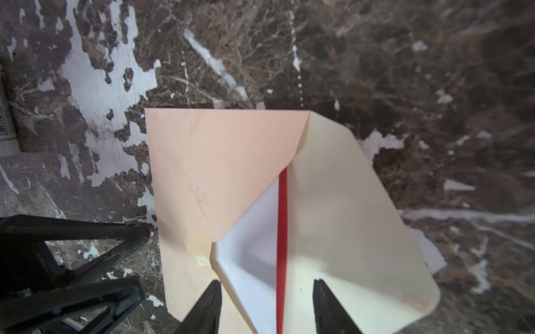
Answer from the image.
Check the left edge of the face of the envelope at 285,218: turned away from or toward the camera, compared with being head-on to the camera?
Away from the camera.
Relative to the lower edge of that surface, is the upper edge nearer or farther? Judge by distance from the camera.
Nearer.
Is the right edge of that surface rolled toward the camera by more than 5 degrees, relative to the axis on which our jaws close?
Yes.
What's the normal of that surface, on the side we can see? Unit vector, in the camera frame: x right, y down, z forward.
x=-0.33, y=0.21, z=-0.92
